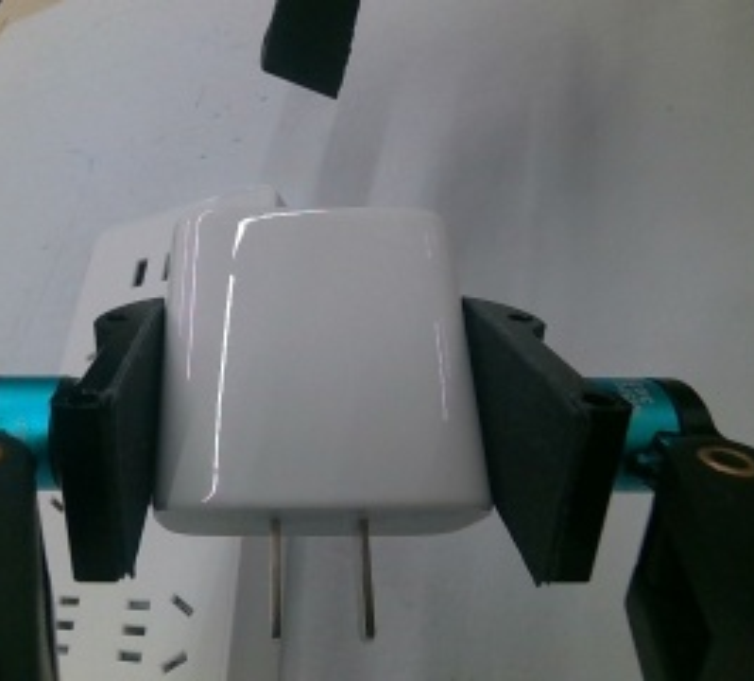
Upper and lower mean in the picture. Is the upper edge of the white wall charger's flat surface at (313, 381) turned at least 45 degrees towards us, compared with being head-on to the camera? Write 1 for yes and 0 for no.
0
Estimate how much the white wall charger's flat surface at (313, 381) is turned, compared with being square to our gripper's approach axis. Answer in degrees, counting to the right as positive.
0
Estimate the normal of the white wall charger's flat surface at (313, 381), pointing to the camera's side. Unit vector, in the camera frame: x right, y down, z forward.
x=0.16, y=-0.45, z=-0.88
